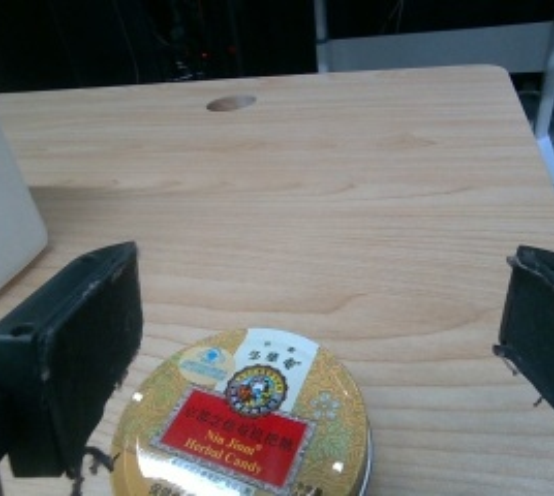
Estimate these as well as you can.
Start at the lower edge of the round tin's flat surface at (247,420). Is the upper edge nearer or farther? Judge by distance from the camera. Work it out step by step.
Normal (right, down, forward): (-0.13, -0.80, -0.58)
Result: Farther.
